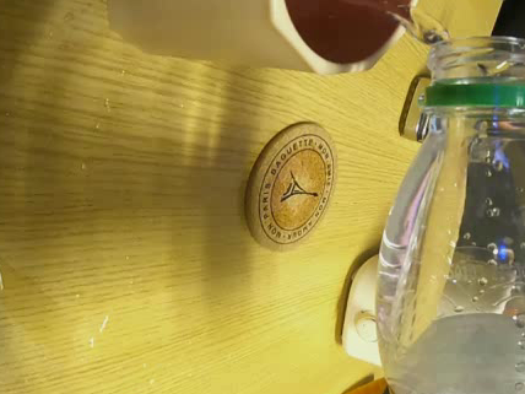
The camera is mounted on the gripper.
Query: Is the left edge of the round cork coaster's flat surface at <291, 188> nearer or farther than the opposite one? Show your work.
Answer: Normal (right, down, forward): (0.70, 0.12, -0.71)
Result: nearer
